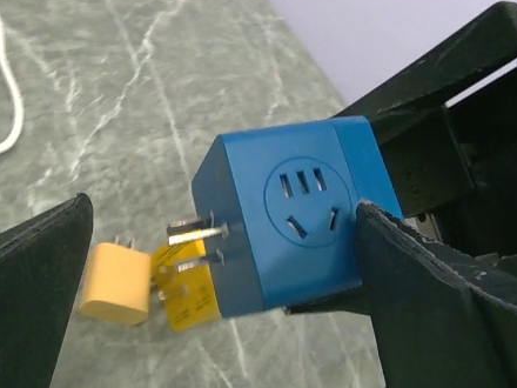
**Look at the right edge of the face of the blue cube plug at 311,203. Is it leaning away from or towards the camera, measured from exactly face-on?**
away

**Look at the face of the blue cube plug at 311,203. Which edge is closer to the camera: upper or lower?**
lower

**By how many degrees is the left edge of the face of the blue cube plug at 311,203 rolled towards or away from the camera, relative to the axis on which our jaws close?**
15° towards

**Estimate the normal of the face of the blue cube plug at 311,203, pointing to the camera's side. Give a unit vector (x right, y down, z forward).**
x=0.30, y=-0.28, z=-0.91

